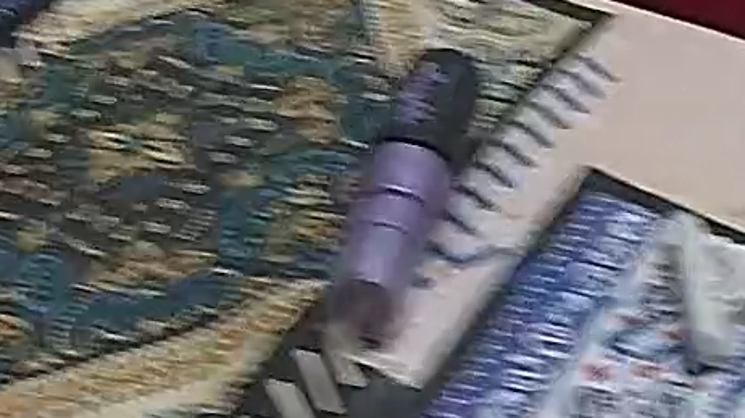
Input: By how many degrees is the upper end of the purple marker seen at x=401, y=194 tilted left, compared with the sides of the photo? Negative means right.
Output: -19
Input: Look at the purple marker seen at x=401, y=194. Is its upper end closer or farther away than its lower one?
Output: Farther away
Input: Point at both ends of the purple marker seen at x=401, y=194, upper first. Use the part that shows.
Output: x=454, y=50 and x=353, y=340
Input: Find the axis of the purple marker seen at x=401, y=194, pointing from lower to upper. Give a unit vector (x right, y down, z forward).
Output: [0.26, -0.75, 0.61]
